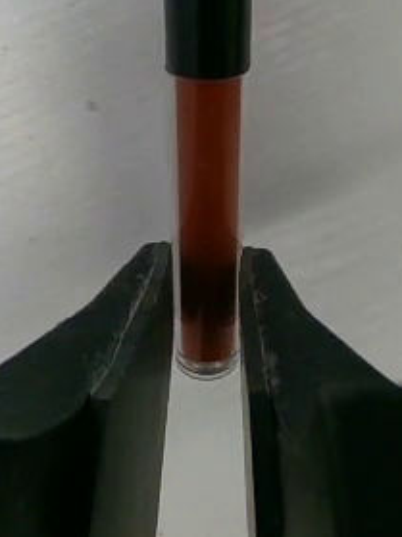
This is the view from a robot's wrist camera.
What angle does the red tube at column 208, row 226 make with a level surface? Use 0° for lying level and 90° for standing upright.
7°.
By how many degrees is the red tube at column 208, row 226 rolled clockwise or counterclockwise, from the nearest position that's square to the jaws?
Clockwise by 2°.
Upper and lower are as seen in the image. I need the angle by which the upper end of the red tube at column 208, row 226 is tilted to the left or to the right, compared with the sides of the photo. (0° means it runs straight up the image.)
To the right by 1°.
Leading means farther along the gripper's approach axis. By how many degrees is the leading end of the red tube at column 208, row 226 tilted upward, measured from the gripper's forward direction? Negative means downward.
72
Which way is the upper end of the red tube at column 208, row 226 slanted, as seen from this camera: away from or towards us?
Towards us.
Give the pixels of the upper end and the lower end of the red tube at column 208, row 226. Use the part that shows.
column 210, row 77 and column 206, row 378
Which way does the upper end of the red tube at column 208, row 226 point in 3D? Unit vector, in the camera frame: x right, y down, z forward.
x=0.00, y=-0.77, z=-0.64
